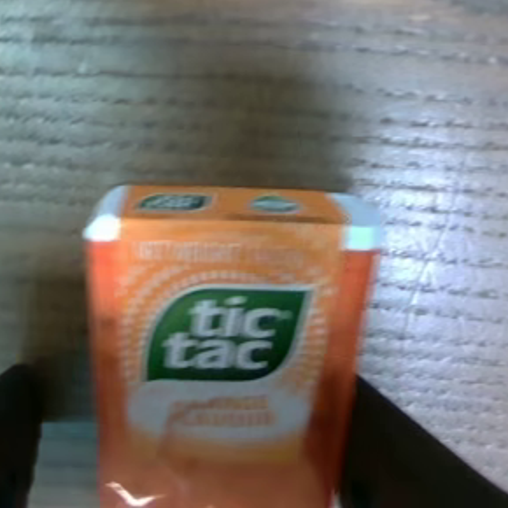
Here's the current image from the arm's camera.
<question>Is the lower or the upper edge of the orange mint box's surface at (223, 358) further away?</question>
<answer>Lower.</answer>
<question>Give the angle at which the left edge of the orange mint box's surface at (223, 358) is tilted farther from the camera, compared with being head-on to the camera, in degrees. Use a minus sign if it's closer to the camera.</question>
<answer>-3</answer>
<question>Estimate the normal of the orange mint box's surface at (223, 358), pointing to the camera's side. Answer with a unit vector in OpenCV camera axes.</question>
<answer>[0.10, 0.36, -0.93]</answer>
